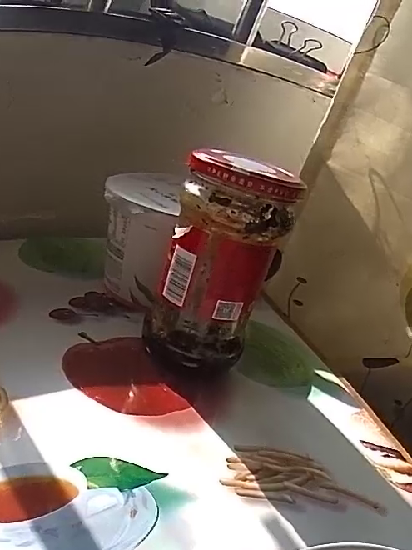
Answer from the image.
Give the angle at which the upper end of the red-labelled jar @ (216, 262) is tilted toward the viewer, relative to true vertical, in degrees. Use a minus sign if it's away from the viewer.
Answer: -1
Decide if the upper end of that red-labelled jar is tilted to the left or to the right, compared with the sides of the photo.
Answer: To the right
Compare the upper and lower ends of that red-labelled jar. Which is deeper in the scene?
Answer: The lower end
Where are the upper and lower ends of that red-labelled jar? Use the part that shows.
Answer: (248, 157) and (186, 370)
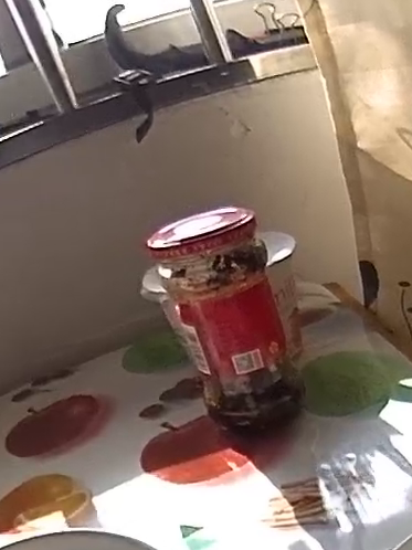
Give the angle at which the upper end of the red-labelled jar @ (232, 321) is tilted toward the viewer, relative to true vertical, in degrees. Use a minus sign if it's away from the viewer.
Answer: -2
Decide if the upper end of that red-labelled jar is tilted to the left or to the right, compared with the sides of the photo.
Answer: To the left
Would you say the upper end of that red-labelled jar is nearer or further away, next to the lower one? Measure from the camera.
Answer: Nearer
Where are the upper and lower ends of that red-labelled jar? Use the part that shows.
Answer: (194, 214) and (267, 429)
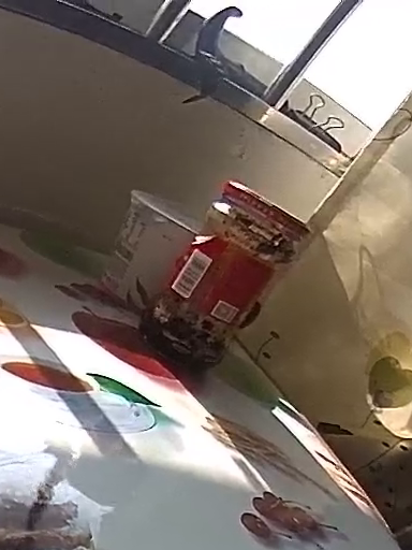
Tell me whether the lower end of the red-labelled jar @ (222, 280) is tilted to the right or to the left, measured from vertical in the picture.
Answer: To the left
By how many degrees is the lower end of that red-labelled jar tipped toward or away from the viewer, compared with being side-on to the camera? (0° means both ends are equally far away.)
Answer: 8 deg away from the viewer
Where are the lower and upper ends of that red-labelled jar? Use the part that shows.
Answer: (170, 359) and (274, 202)
